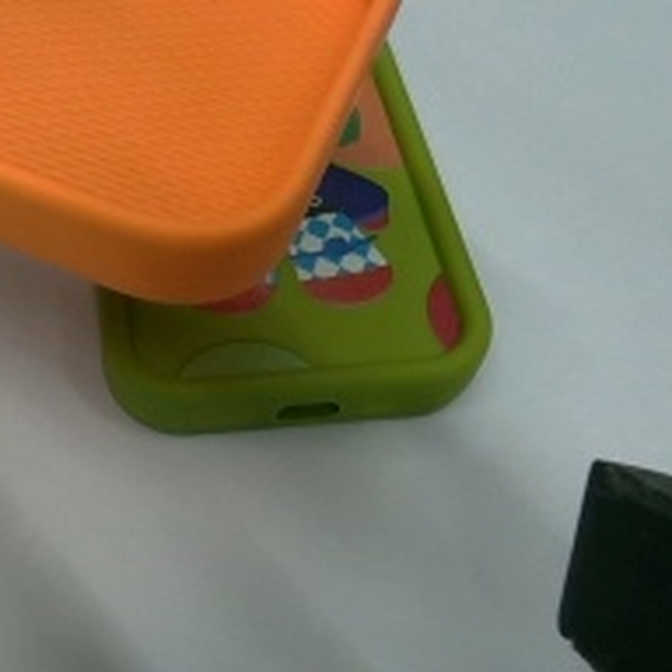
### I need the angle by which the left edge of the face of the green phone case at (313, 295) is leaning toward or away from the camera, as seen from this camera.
toward the camera by 12 deg

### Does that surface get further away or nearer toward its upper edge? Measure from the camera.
further away

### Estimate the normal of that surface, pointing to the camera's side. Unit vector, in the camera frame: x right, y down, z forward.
(0.20, -0.55, -0.81)

